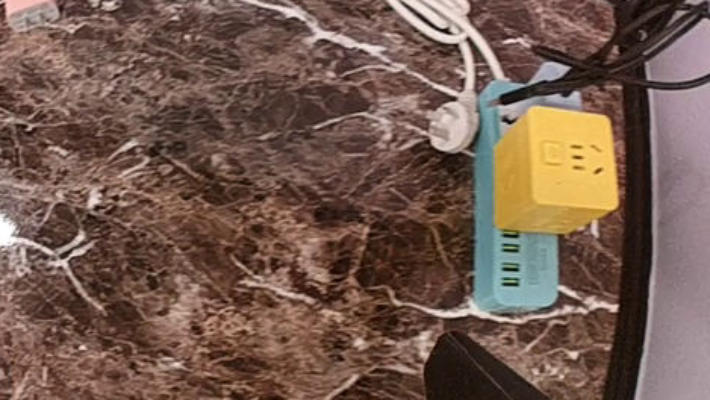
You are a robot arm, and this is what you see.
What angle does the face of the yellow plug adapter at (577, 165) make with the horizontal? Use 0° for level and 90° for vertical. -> 5 degrees.
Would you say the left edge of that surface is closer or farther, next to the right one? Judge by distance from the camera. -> Closer.
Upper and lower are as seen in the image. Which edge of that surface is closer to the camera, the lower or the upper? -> The lower edge.
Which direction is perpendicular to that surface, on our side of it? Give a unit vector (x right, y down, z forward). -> (0.14, -0.24, -0.96)
